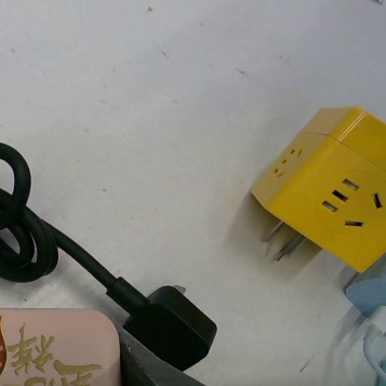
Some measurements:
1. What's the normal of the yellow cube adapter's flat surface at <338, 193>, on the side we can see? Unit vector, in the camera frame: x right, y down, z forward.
x=0.09, y=-0.14, z=-0.99
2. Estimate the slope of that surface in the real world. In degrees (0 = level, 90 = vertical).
32°
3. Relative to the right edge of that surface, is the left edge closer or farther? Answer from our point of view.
closer
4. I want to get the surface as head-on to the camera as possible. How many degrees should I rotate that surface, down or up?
turn it 7° down
